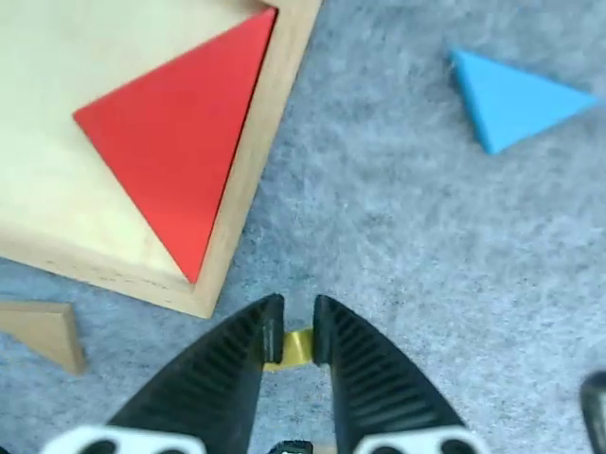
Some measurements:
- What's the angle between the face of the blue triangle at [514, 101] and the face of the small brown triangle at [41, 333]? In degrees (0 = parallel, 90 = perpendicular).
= 6 deg
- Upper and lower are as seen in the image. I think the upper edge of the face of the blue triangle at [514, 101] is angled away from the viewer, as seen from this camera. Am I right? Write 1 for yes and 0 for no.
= 0
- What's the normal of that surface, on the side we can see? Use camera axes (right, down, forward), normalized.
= x=-0.01, y=0.41, z=-0.91
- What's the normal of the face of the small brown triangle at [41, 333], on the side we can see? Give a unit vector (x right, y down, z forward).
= x=0.08, y=0.46, z=-0.88
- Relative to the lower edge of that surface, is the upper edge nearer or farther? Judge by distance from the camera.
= nearer
